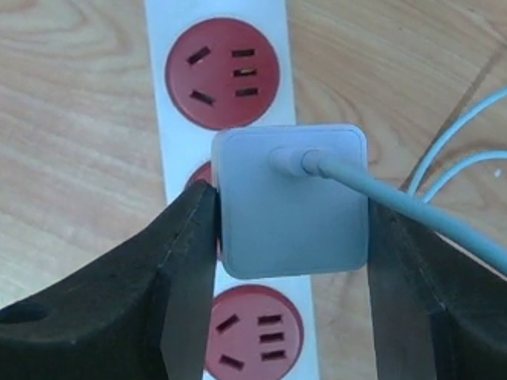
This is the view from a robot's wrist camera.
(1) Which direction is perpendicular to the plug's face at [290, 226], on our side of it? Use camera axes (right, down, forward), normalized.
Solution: [0.04, 0.15, -0.99]
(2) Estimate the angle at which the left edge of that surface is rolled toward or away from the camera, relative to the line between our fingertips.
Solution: Toward by 7 degrees
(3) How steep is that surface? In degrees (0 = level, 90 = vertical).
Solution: 2 degrees
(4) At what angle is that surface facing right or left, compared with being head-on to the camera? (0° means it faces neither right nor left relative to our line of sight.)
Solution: Right by 6 degrees
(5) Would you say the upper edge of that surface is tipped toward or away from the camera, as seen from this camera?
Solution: Toward
